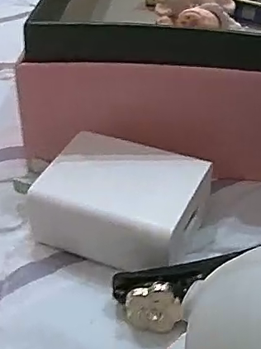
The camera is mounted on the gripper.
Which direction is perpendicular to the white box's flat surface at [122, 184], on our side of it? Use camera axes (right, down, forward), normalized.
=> (-0.02, -0.77, -0.64)
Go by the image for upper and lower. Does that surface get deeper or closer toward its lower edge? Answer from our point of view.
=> closer
